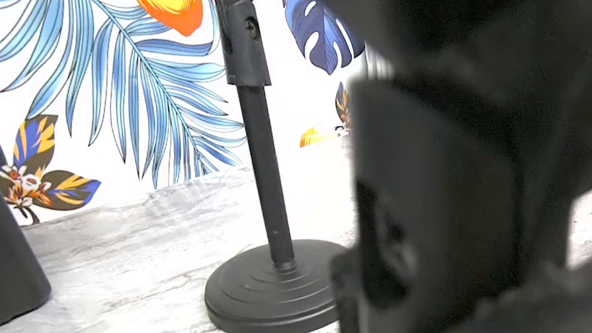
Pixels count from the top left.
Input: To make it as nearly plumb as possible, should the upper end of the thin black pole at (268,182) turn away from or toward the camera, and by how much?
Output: turn it 5 degrees toward the camera
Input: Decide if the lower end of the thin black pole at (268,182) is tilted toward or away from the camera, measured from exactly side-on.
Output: away from the camera
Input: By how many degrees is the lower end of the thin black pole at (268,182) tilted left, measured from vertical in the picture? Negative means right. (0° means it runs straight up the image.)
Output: -11
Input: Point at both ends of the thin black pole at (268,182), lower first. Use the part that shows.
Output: (284,267) and (250,86)
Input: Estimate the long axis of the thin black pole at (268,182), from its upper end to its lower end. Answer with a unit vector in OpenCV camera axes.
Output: x=0.09, y=0.98, z=0.18
